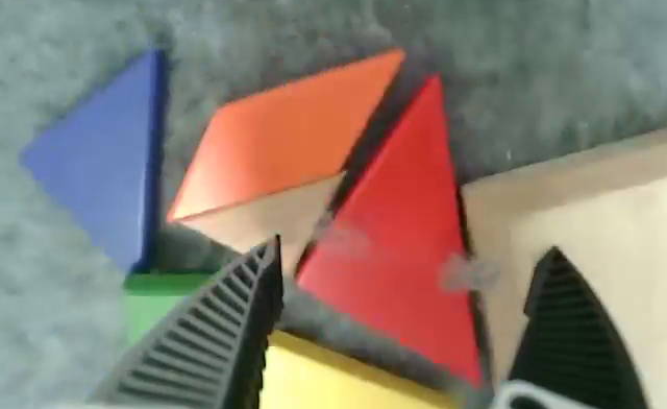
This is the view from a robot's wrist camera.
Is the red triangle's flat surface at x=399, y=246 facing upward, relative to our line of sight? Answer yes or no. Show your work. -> Normal (right, down, forward): (0.03, 0.35, -0.94)
Result: no
